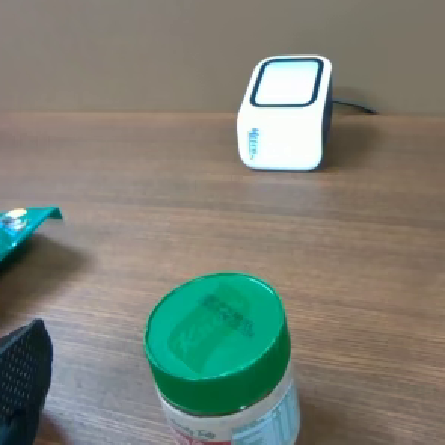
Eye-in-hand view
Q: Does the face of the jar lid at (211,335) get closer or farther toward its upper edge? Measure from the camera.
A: farther
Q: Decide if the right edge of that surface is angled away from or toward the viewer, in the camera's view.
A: toward
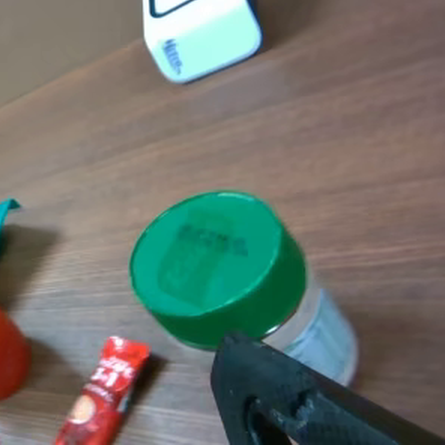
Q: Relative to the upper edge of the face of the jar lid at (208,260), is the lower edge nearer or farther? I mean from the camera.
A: nearer
